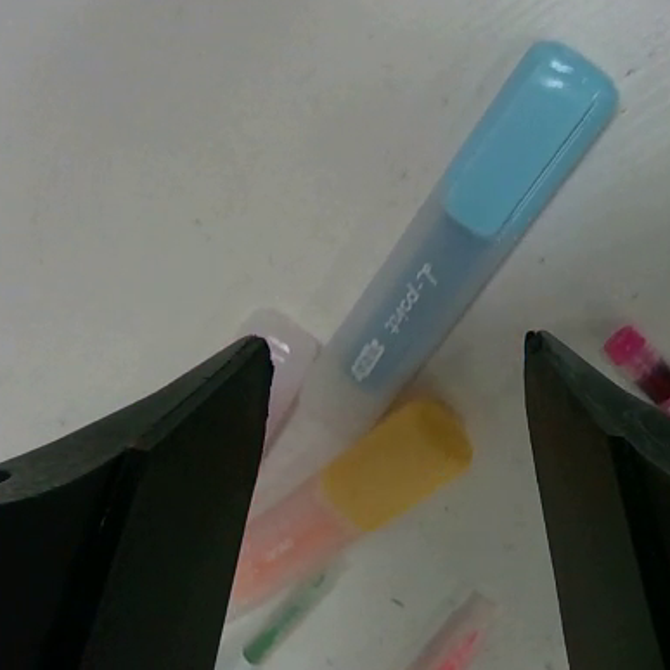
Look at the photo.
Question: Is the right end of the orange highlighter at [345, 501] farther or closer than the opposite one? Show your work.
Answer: Ends: right [458, 418]; left [219, 593]
Axis, left to right (right, down, forward): (0.60, -0.55, -0.58)
Result: Closer

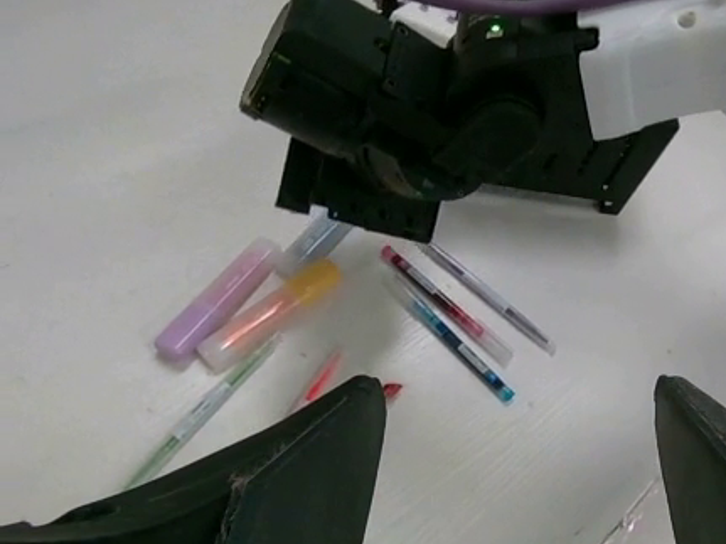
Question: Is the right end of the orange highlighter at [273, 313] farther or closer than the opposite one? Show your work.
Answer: Ends: right [336, 266]; left [205, 362]
Axis, left to right (right, down, forward): (0.75, -0.58, 0.31)
Result: Farther

